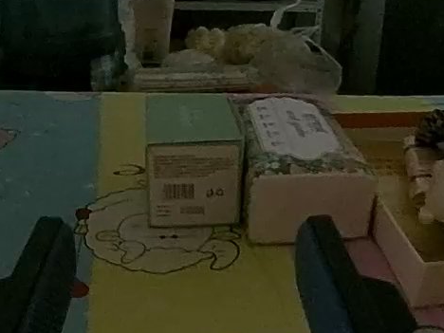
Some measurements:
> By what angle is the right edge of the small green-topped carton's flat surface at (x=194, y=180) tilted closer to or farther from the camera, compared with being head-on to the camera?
Farther by 4°.
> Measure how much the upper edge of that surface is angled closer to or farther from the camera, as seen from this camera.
Closer by 26°.
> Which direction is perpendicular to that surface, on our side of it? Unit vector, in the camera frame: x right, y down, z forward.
[0.10, 0.41, -0.90]
